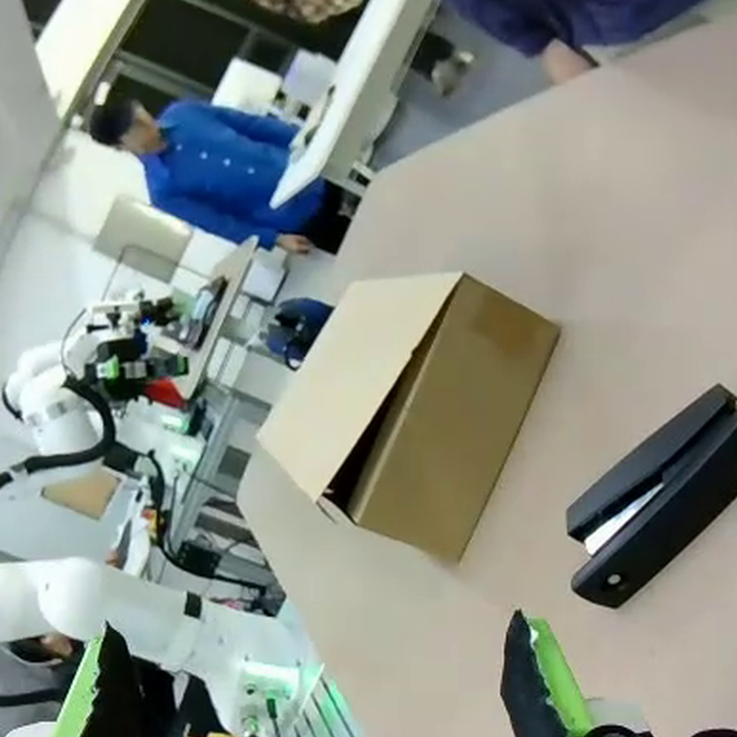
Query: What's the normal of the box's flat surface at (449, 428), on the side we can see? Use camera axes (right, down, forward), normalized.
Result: [0.31, 0.09, -0.95]
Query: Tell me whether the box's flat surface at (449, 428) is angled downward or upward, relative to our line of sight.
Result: down
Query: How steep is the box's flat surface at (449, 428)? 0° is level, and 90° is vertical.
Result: 89°
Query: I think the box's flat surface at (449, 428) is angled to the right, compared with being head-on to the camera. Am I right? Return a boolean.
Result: true
